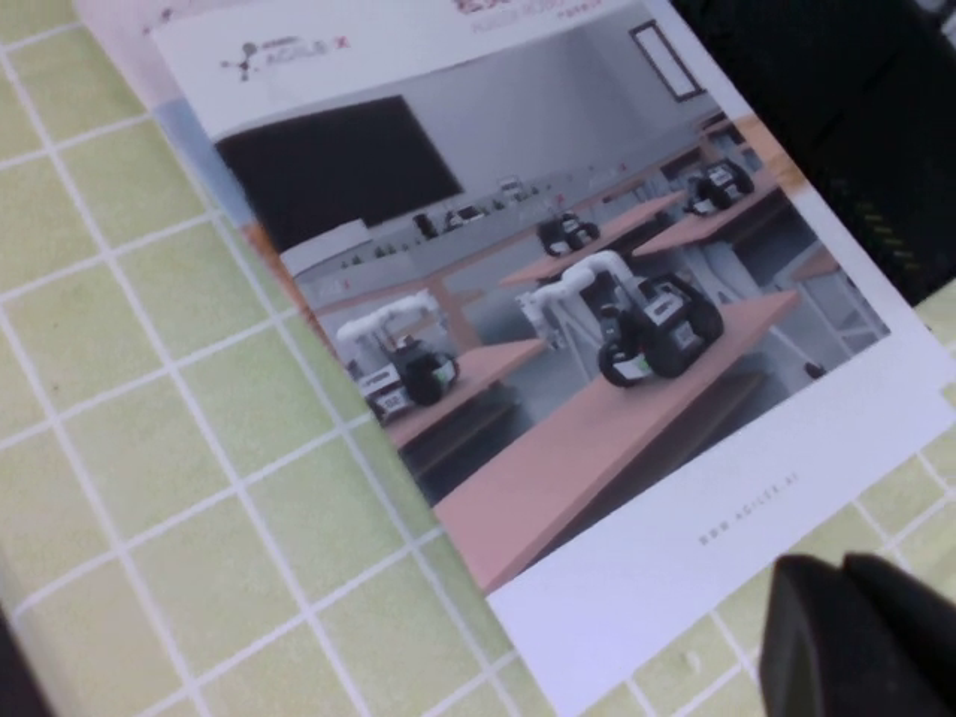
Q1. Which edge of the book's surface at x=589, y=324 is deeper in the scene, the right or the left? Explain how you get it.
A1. Normal (right, down, forward): [0.25, -0.39, -0.88]
Result: right

